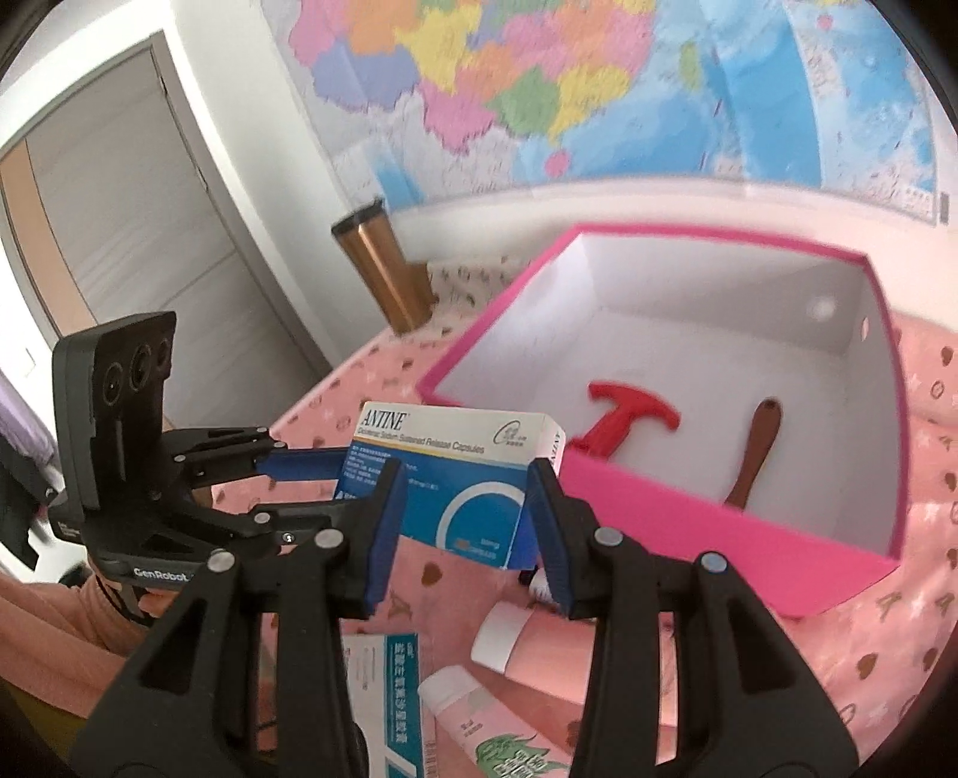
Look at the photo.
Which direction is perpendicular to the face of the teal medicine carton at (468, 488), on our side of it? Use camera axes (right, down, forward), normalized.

(-0.48, -0.39, -0.79)

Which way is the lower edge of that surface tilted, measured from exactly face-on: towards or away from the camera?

Towards the camera.

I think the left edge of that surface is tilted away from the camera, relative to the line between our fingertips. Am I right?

Yes.

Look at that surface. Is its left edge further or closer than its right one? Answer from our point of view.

Further.

